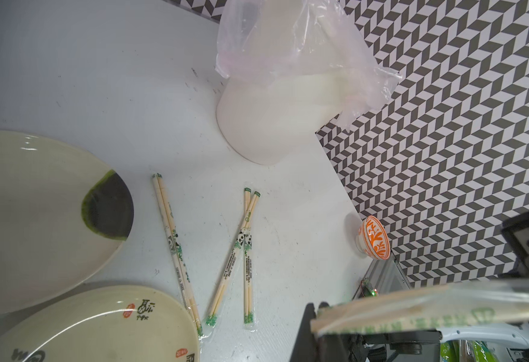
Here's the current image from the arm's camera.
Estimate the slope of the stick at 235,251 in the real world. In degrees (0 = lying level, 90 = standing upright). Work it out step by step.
Ends: lower 209,325; upper 257,192
Axis, upper to lower (right, down, forward): x=-0.27, y=0.71, z=-0.65
Up: x=0.53, y=-0.46, z=-0.71
Result: 0 degrees
